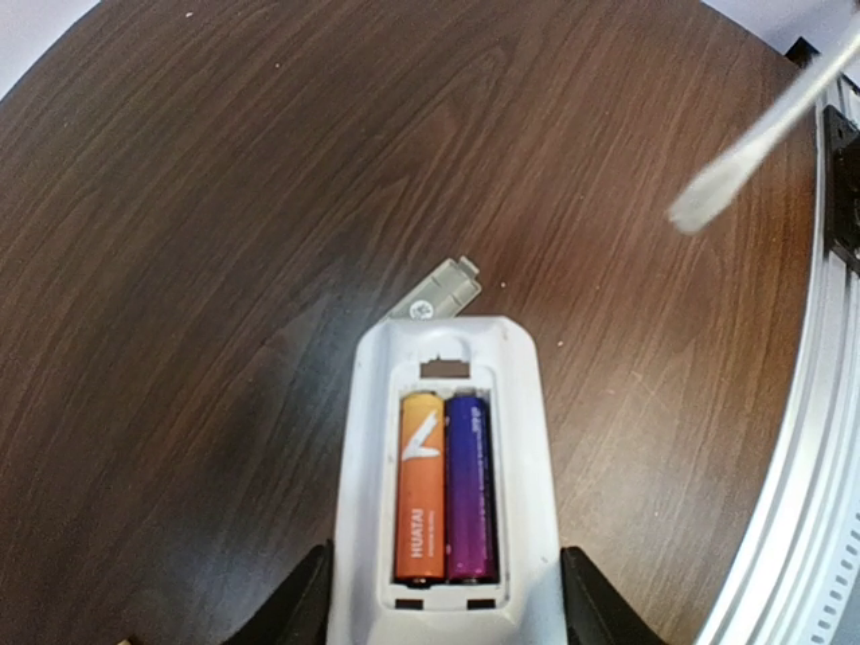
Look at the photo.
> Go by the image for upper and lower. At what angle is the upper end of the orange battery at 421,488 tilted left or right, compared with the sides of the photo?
1° right.
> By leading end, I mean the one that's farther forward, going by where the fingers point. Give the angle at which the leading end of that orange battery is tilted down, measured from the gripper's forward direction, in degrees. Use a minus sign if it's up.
-27
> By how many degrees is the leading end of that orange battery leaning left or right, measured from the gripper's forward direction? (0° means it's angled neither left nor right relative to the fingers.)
0°.
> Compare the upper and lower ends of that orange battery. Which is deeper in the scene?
Upper.
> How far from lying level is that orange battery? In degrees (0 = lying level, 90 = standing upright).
24°.
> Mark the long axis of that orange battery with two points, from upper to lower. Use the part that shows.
423,394 and 419,583
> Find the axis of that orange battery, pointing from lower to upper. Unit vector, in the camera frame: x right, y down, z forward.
x=0.02, y=-0.76, z=0.65
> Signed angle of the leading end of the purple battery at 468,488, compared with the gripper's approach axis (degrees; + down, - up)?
-27
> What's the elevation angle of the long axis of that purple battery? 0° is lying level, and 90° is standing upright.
24°.
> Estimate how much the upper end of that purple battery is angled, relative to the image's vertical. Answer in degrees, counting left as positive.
1
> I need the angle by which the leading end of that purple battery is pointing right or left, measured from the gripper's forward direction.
0°.
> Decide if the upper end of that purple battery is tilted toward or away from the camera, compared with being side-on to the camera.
Away.
